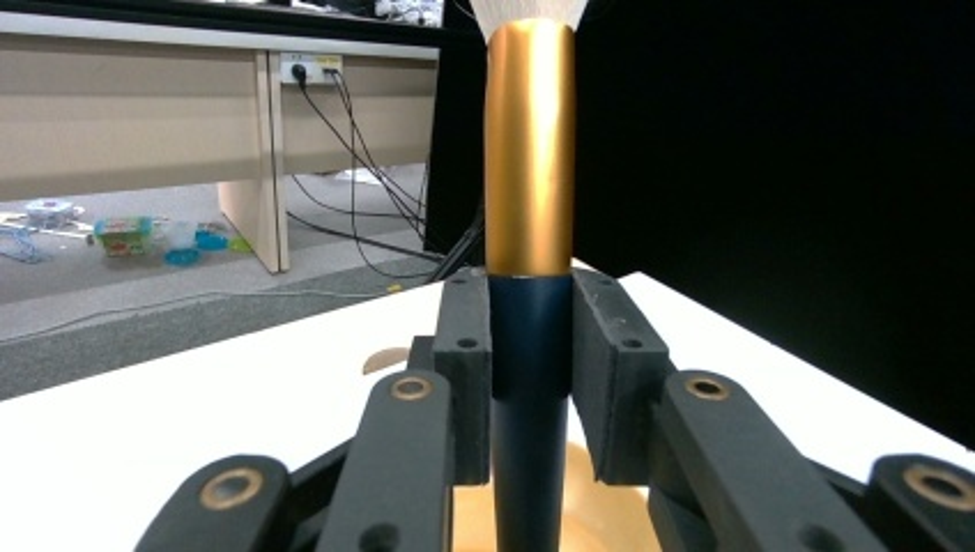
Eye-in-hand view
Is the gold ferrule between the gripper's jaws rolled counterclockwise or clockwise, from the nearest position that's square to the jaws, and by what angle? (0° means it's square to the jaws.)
0°
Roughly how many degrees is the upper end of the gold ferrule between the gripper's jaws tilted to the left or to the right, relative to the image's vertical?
right by 1°
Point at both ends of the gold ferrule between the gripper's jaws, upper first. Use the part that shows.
<532, 19> and <528, 275>
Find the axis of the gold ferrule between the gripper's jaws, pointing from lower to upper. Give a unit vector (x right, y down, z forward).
x=0.00, y=-0.99, z=-0.15
